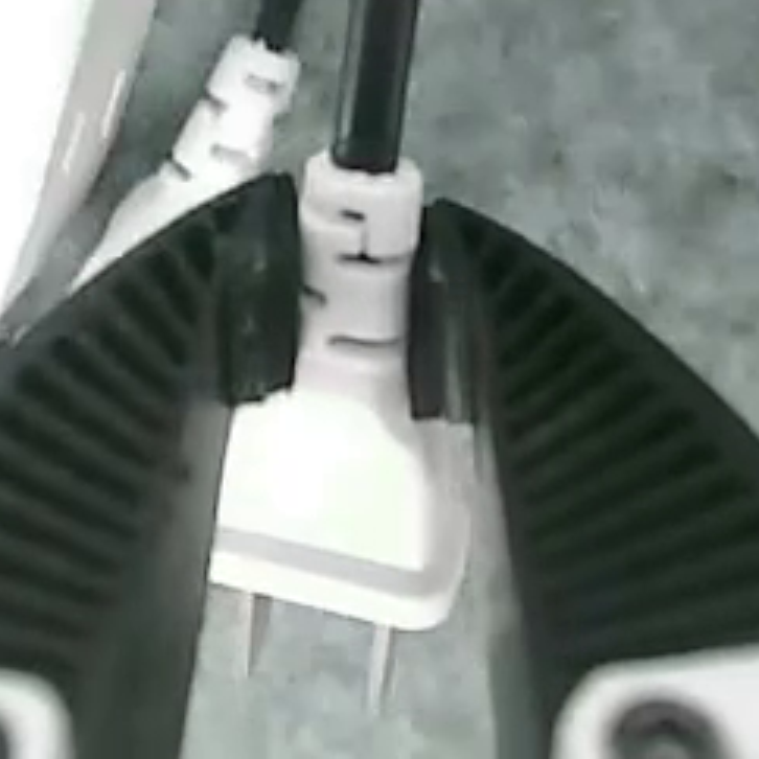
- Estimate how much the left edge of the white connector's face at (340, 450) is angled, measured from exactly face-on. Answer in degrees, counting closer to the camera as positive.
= -7
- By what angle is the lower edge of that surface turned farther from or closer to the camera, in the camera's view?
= farther by 35°
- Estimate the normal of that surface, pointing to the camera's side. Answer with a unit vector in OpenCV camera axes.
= x=-0.08, y=0.53, z=-0.84
